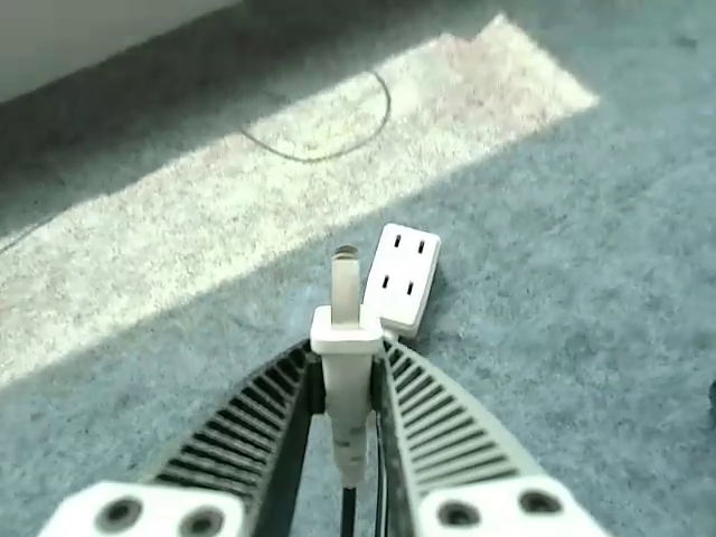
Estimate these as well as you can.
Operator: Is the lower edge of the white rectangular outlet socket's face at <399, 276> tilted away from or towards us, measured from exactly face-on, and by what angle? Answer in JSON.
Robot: {"direction": "towards", "degrees": 21}
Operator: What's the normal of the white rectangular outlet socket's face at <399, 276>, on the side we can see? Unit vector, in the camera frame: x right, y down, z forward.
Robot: [-0.13, -0.37, -0.92]
